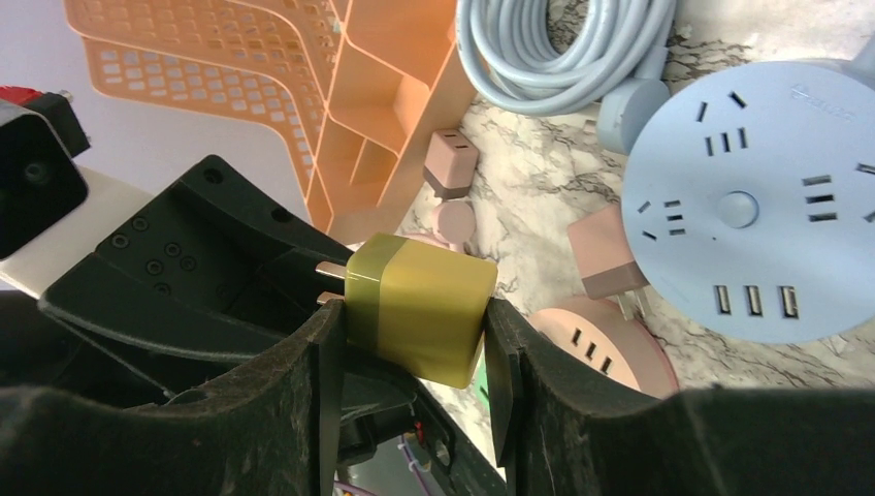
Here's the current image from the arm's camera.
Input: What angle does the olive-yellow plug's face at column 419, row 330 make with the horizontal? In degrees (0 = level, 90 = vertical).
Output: 48°
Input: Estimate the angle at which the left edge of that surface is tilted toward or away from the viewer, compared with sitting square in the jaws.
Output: away from the viewer by 13°
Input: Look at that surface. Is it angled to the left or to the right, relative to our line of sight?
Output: to the left
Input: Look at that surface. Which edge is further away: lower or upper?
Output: the lower edge
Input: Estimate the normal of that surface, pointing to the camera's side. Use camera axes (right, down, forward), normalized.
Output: x=-0.22, y=0.46, z=-0.86
